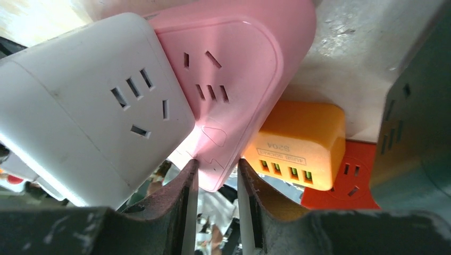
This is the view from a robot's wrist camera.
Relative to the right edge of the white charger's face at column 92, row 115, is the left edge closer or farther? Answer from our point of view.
closer

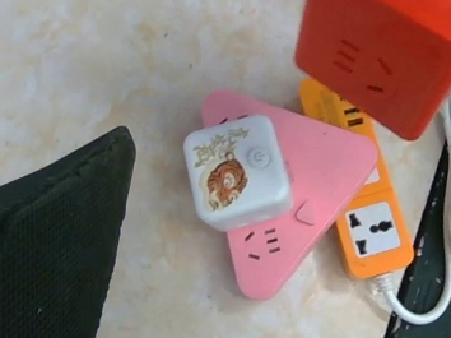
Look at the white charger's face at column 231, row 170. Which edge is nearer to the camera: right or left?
right

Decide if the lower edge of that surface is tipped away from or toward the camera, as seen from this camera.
toward

